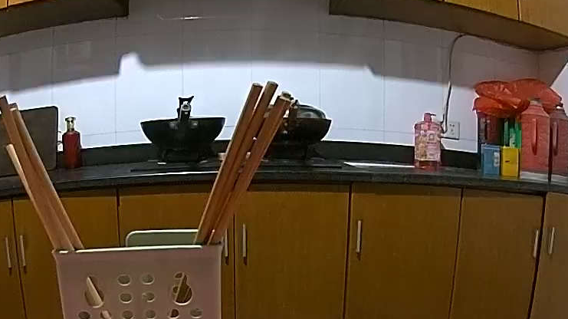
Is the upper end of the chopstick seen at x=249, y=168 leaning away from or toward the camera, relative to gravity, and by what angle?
17 degrees toward

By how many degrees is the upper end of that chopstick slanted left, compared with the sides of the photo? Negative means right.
-27

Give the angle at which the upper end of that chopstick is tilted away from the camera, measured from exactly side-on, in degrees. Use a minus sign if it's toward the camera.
-18

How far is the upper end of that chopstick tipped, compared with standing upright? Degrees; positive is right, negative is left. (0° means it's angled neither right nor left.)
25

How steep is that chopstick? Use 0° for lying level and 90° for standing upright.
61 degrees

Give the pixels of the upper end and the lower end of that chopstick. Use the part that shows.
x=287, y=93 and x=212, y=245

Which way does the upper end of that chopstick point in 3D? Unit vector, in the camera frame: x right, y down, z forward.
x=0.45, y=-0.86, z=-0.26

